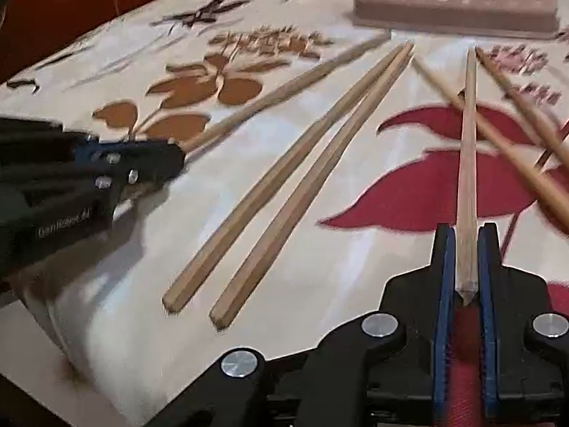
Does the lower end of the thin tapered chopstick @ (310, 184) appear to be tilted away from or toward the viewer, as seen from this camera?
toward
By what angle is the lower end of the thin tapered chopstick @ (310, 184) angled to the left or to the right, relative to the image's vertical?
35° left
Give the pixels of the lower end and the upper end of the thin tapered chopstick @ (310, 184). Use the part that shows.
(217, 328) and (413, 45)
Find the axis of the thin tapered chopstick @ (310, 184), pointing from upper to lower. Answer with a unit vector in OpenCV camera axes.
x=-0.47, y=0.66, z=-0.58
